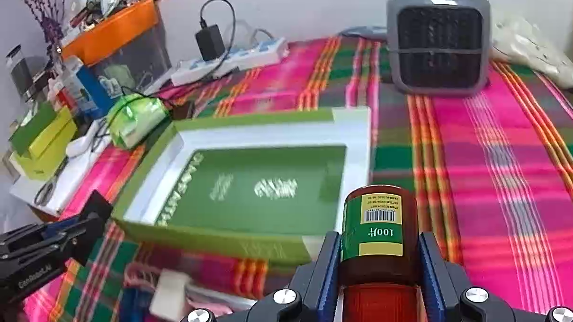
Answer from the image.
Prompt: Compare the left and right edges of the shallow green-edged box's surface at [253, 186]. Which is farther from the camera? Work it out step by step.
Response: Normal (right, down, forward): x=-0.25, y=-0.71, z=-0.66
Result: the left edge

